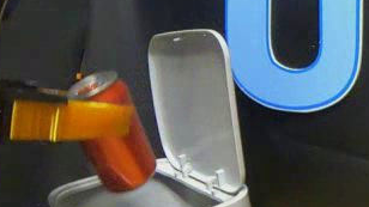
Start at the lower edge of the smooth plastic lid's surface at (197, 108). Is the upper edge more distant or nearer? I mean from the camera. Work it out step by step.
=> Normal (right, down, forward): x=-0.86, y=0.21, z=-0.46
Result: Nearer.
